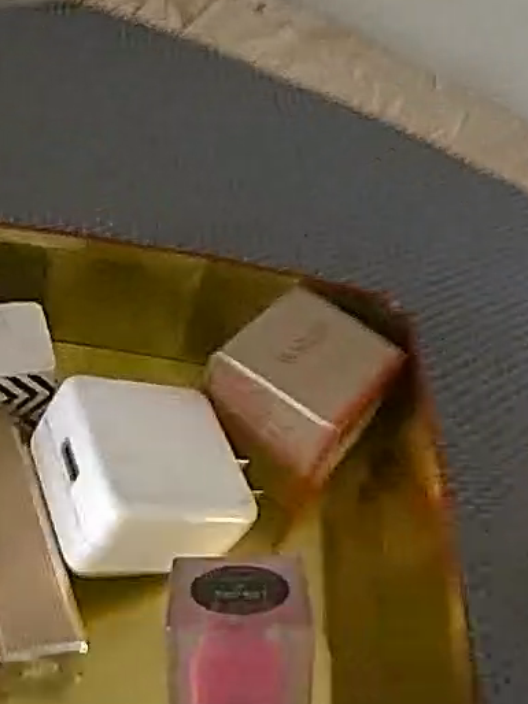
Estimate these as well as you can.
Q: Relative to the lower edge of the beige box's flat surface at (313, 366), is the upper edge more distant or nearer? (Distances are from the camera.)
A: More distant.
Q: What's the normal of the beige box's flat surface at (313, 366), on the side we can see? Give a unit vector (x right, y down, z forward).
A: [0.27, -0.59, -0.76]
